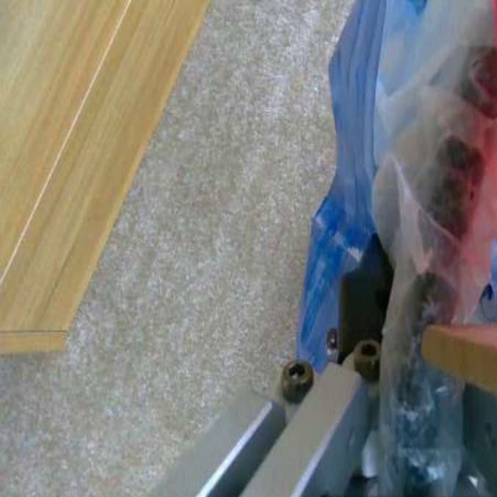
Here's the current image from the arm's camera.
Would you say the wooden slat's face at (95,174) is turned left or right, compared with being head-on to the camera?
Right

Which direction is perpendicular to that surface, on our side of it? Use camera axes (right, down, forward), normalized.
x=0.85, y=0.42, z=-0.33

